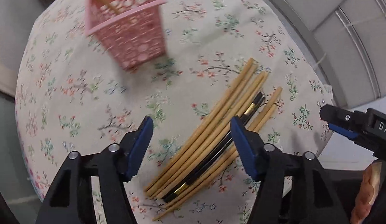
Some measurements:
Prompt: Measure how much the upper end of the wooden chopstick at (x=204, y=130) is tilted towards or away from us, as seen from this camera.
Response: 7 degrees away

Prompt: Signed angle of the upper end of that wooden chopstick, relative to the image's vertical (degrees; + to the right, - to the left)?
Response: 39

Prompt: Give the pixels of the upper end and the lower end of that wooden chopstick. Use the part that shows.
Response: (x=254, y=60) and (x=146, y=194)

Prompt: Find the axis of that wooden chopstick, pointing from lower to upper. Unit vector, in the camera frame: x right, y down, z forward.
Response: (0.63, -0.76, 0.14)

